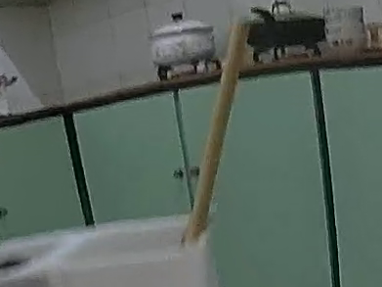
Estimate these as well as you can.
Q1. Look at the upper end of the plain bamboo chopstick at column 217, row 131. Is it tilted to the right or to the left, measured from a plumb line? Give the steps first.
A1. Ends: upper column 243, row 20; lower column 193, row 244
Axis, lower to upper (right, down, forward): x=0.20, y=-0.98, z=-0.02
Up: x=-0.16, y=-0.98, z=-0.07
Result: right

